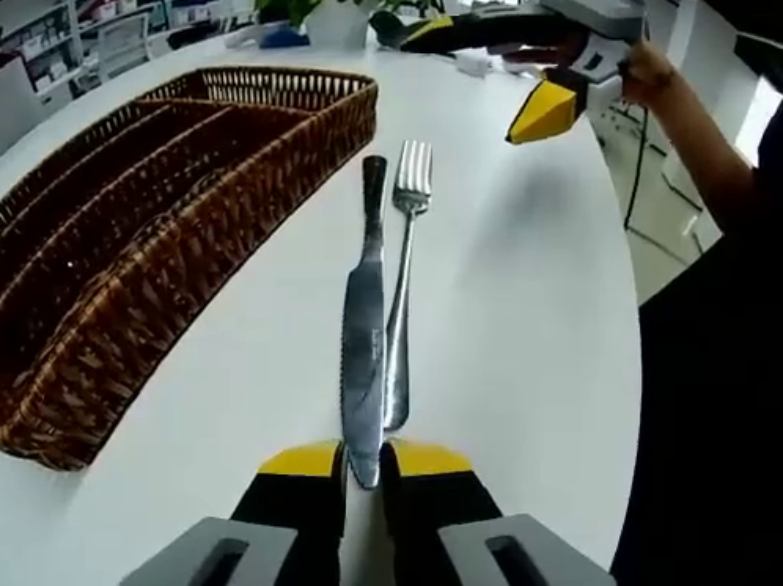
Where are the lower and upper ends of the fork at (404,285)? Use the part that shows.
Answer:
(388,429) and (414,140)
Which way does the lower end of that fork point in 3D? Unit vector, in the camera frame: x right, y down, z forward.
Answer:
x=-0.10, y=0.79, z=-0.61
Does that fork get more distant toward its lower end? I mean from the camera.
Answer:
Nope
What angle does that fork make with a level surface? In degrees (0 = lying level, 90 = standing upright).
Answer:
1°
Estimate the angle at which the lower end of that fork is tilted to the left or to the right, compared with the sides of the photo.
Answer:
5° left
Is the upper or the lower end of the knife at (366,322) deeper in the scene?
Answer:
Upper
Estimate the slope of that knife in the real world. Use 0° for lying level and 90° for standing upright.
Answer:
0°
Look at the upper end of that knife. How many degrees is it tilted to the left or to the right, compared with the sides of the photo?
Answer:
3° right
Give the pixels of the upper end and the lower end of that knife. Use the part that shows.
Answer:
(375,156) and (355,487)
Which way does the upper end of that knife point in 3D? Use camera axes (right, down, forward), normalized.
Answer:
x=0.00, y=-0.79, z=0.62
